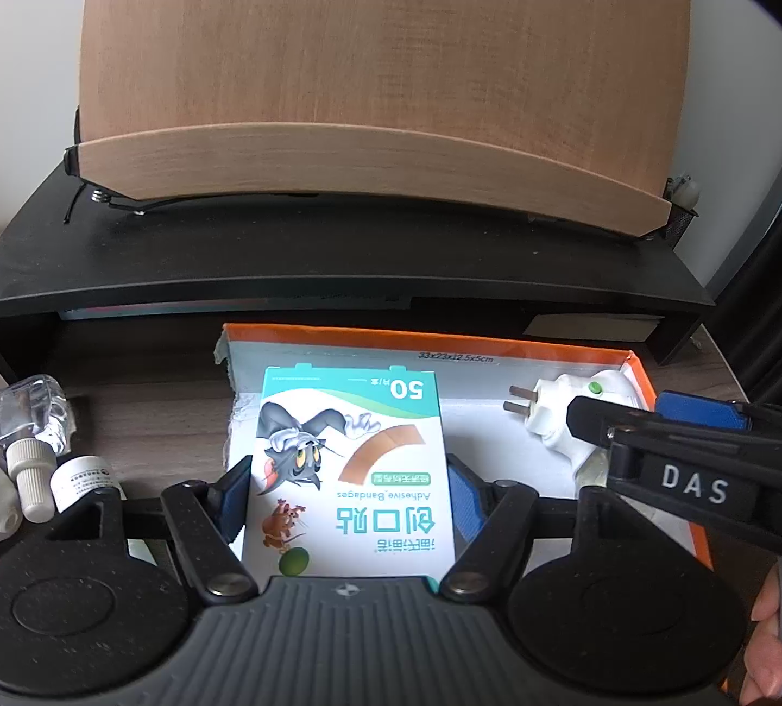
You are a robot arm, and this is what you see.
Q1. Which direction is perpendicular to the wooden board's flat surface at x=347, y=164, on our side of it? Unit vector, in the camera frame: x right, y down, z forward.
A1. [0.25, 0.58, -0.78]

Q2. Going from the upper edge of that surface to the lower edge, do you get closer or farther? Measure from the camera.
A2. farther

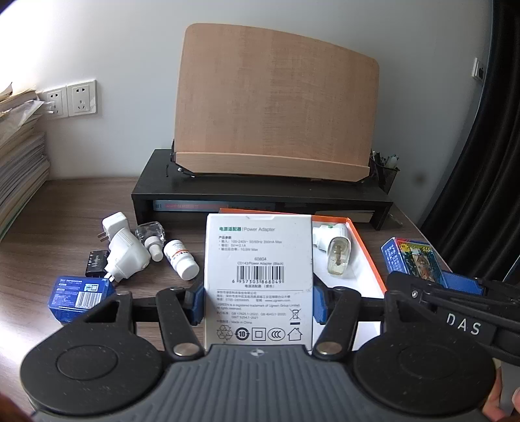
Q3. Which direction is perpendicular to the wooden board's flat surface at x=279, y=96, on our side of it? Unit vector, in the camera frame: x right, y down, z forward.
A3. [0.19, 0.35, -0.92]

